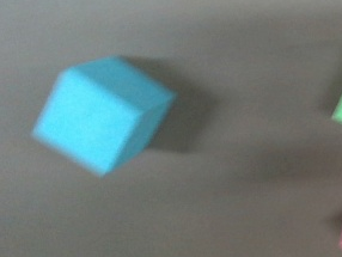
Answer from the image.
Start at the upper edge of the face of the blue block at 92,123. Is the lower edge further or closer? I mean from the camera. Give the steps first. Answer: Normal (right, down, forward): (-0.46, 0.26, -0.85)
Result: Further
